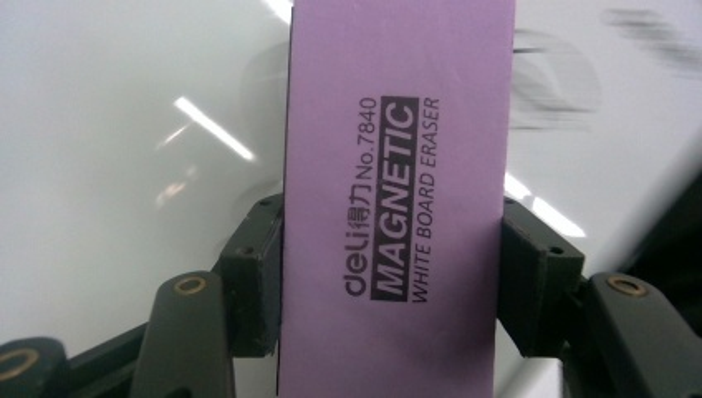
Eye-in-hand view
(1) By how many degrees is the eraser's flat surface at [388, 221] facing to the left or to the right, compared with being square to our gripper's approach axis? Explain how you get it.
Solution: Normal (right, down, forward): (-0.03, 0.09, -1.00)
Fingers: (-0.01, -0.31, 0.95)
Result: to the left by 2°
